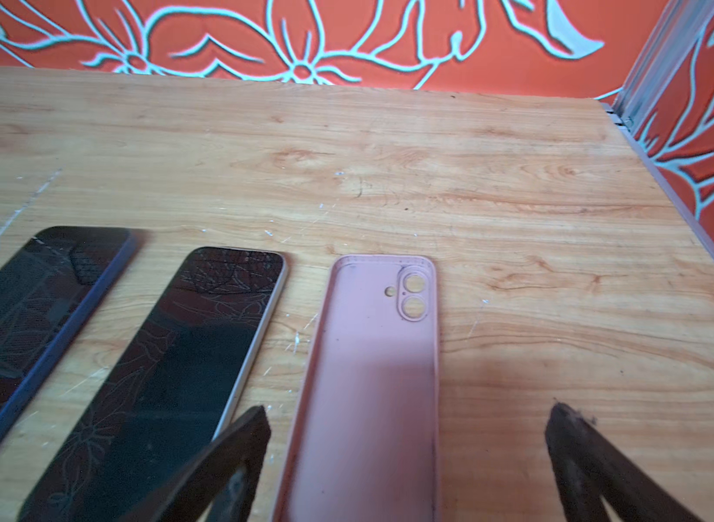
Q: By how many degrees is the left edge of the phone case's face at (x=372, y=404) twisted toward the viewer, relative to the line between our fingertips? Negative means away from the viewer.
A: 2
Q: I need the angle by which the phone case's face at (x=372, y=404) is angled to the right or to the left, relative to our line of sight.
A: 3° left
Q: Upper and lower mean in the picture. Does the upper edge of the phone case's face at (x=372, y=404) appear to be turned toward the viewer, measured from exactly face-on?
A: No
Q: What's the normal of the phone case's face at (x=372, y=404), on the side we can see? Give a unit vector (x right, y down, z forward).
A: (-0.09, -0.59, -0.80)
